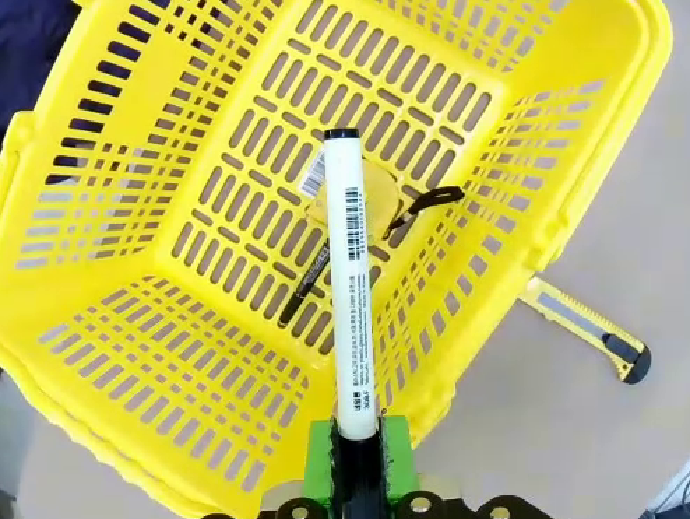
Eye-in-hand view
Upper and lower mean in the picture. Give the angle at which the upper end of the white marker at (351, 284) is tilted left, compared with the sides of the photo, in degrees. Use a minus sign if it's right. 3
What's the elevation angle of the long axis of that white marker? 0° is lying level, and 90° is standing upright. 2 degrees
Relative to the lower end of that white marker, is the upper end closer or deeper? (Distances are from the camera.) closer
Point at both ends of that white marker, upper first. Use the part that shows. (342, 128) and (358, 440)
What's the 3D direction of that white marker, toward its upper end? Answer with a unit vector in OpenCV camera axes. (-0.05, -0.98, -0.19)
